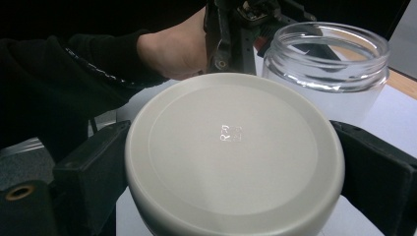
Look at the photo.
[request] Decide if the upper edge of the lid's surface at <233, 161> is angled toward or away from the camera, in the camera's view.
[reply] away
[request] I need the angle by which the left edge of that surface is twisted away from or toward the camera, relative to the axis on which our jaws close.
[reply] 0 degrees
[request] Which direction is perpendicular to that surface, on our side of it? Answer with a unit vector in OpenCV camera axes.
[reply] [0.00, -0.67, -0.74]
